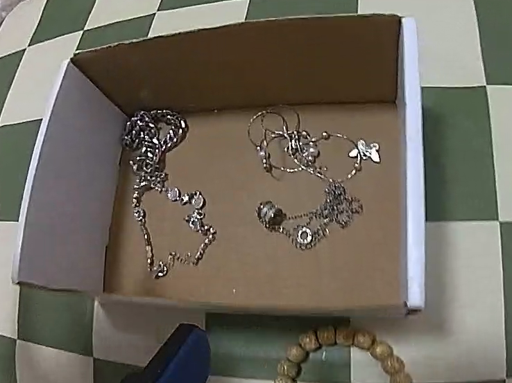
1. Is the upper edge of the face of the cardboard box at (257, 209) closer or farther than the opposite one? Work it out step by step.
Normal (right, down, forward): [-0.29, -0.30, -0.91]
Result: farther
